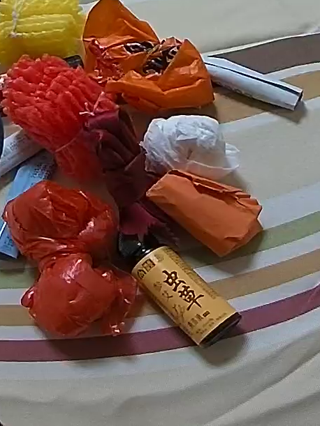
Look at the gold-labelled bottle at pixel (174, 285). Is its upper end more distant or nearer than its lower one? more distant
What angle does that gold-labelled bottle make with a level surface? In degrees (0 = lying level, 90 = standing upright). 2°
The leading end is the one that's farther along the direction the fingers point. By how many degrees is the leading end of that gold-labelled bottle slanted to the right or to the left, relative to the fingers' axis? 40° to the left
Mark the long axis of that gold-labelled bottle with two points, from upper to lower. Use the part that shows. (124, 231) and (226, 335)
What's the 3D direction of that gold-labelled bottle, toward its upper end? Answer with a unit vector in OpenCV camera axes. [-0.62, -0.67, 0.41]
